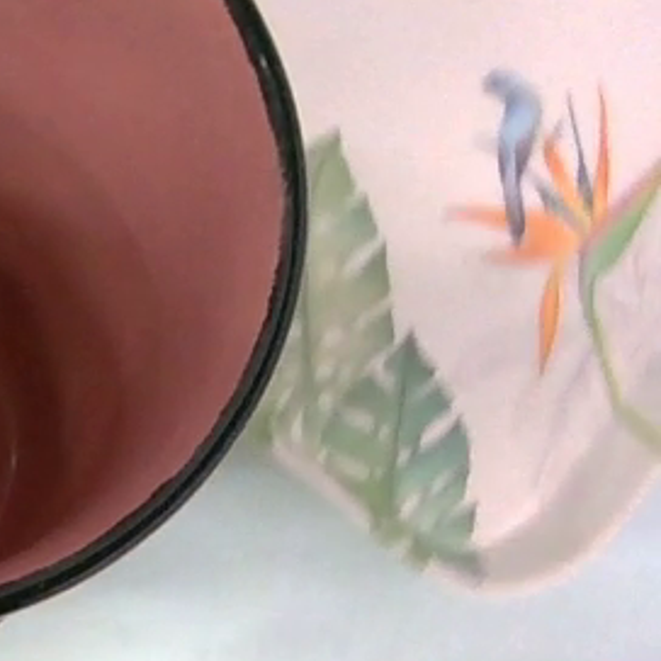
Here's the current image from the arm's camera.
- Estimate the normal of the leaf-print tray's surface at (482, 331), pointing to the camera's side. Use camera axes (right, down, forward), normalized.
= x=0.54, y=0.02, z=-0.84
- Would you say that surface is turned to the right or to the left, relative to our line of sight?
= Right.
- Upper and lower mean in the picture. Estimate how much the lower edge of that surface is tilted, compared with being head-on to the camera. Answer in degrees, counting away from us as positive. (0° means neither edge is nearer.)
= 3
